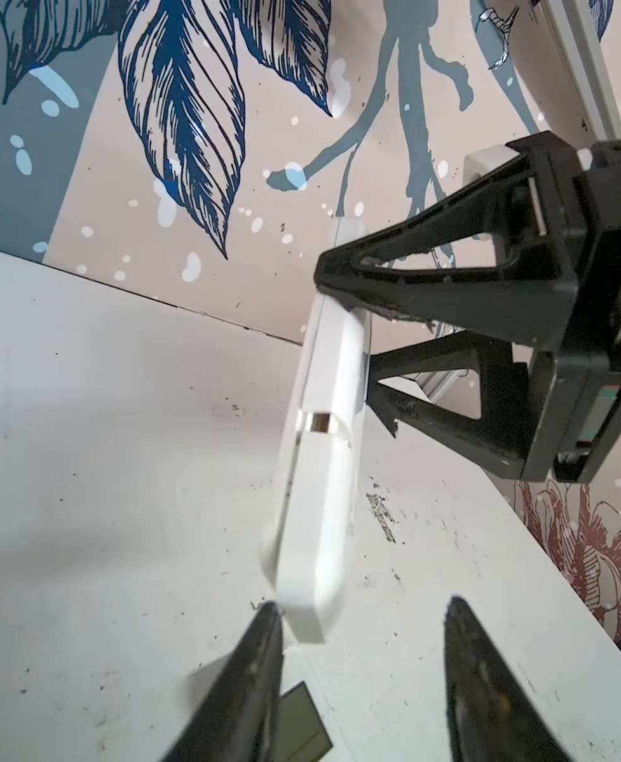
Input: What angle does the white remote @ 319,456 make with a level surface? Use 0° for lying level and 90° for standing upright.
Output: 24°
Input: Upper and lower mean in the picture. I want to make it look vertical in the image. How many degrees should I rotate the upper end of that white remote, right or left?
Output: turn it left by 8°
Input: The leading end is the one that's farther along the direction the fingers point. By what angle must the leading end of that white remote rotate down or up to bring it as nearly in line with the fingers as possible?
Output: turn it down by 25°
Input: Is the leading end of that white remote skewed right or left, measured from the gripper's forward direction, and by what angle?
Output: right by 5°
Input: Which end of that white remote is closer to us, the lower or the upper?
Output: the lower end
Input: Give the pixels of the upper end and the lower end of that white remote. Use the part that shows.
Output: 341,296 and 294,641
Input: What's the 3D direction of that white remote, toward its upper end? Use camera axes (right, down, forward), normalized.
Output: (0.14, -0.80, 0.59)
